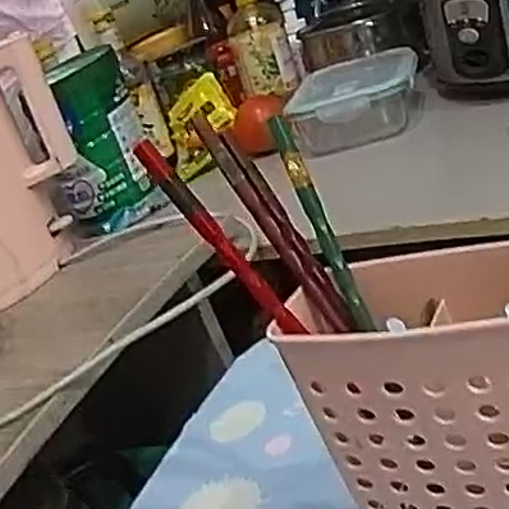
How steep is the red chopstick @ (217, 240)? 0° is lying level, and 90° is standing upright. 70 deg.
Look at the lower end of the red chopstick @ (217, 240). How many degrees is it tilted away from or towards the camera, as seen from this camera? 7 deg away.
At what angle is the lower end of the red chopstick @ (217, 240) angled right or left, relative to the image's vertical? 40 deg right.
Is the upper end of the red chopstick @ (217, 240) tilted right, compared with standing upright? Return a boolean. False
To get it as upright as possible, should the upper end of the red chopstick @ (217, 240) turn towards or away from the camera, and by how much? Turn it 11 deg towards the camera.
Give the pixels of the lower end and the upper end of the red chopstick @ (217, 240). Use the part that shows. (300, 337) and (137, 142)
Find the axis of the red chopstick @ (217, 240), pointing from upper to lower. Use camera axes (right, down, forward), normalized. [0.65, 0.75, 0.16]
